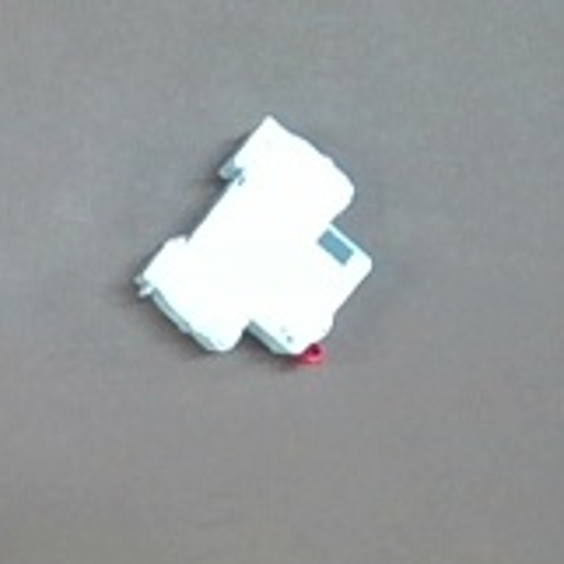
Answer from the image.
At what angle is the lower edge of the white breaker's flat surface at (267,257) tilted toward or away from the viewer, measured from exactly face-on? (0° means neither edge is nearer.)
3° toward
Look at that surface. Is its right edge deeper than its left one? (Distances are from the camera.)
yes
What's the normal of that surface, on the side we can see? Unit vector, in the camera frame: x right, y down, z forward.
[0.20, -0.04, -0.98]
